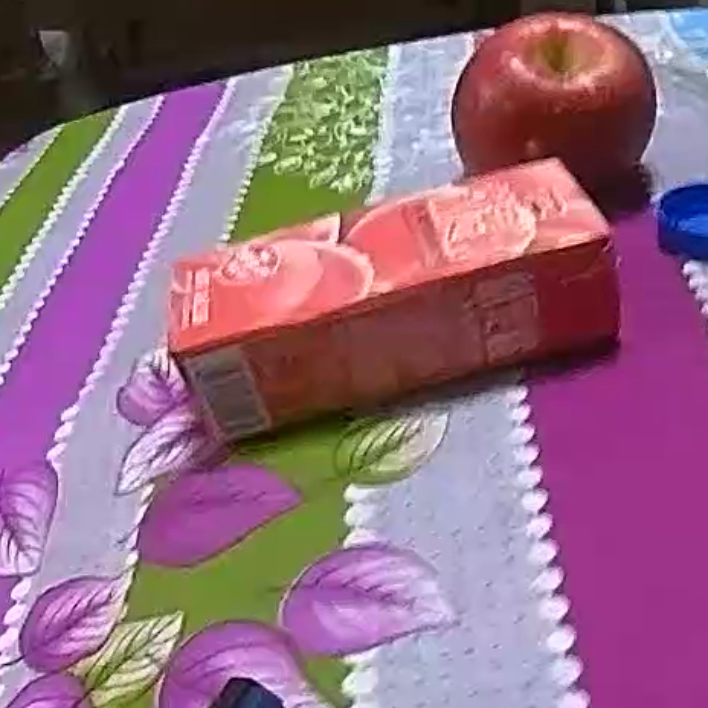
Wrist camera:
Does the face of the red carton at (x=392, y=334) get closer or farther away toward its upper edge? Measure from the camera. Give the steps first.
Normal (right, down, forward): (0.10, 0.50, -0.86)
Result: Closer.
